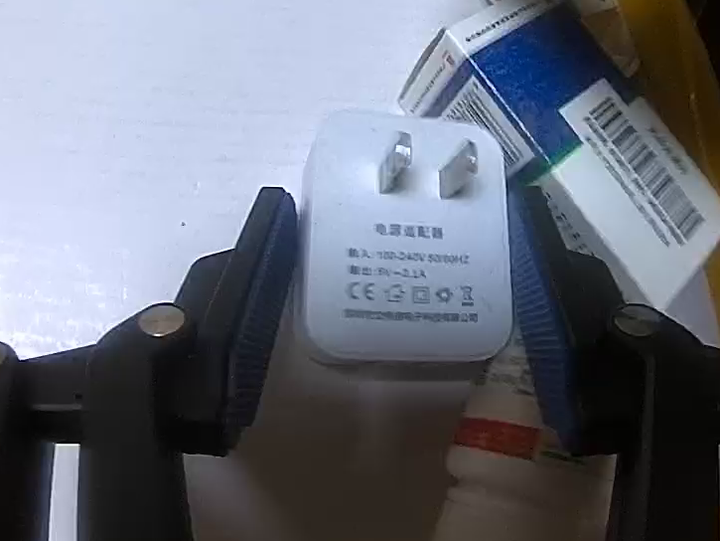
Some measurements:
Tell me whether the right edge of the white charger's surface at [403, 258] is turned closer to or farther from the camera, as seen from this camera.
farther
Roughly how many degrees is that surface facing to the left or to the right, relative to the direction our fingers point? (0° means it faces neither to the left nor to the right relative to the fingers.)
right by 14°
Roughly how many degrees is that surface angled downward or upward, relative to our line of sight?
up by 7°
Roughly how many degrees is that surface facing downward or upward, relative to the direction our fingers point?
up by 42°
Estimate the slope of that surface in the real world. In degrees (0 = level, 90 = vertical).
7°
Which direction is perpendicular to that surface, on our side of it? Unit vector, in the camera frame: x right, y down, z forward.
(0.15, -0.10, -0.98)
